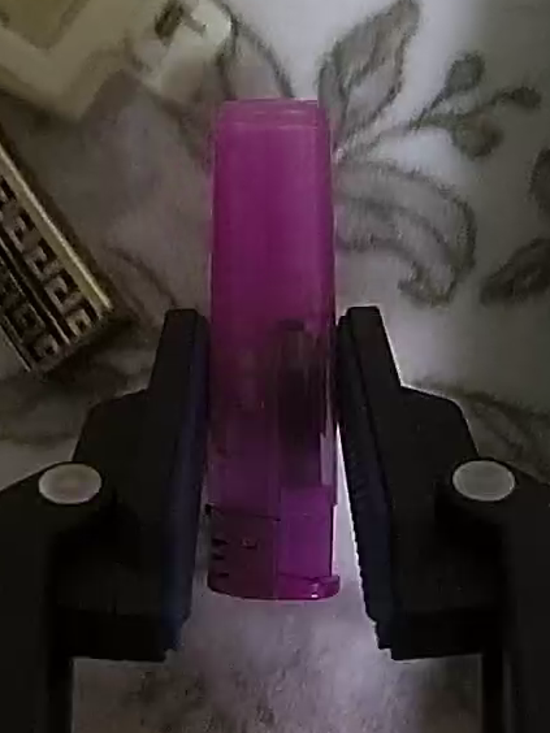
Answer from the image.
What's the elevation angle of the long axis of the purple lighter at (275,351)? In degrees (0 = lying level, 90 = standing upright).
2 degrees

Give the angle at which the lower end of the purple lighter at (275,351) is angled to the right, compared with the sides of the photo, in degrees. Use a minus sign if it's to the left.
-1

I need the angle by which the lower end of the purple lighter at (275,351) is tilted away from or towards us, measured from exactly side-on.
towards us by 2 degrees

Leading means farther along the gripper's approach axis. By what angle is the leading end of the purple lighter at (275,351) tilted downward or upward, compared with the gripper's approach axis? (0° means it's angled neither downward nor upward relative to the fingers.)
upward by 57 degrees

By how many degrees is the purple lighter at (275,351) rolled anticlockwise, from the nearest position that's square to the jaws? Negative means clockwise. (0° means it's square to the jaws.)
-2

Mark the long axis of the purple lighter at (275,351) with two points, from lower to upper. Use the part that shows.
(269,599) and (280,100)

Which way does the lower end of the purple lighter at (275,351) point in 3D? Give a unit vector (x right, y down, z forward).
[-0.02, 1.00, -0.01]

